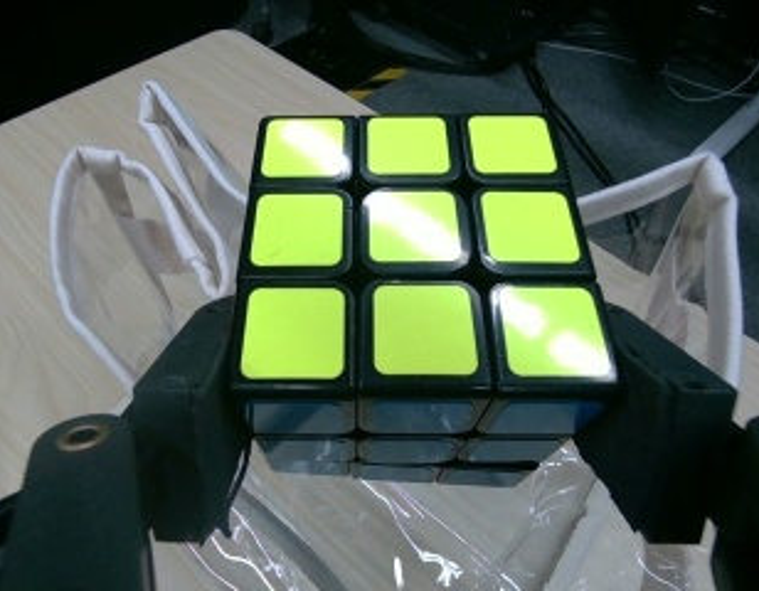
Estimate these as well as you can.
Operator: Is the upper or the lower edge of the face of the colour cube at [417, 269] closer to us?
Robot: the lower edge
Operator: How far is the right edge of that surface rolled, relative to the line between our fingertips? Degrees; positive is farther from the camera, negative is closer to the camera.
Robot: 0
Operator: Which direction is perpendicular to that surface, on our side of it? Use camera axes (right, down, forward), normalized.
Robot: x=0.03, y=-0.47, z=-0.88
